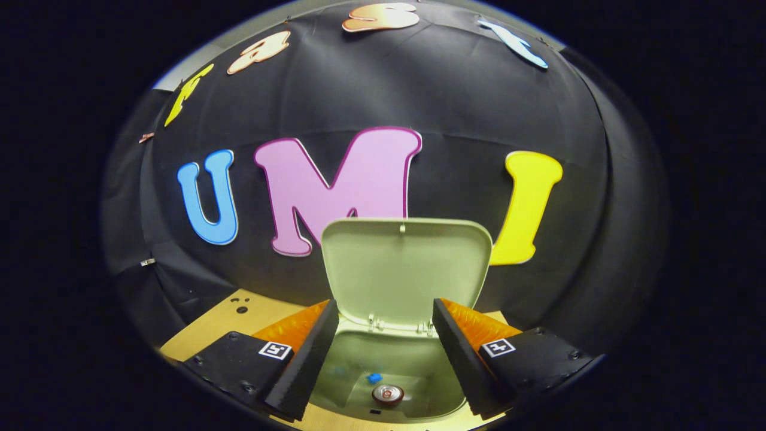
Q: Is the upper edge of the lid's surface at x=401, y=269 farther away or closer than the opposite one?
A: closer
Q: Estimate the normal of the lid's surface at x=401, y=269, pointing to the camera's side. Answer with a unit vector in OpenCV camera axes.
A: (-0.17, 0.24, -0.96)
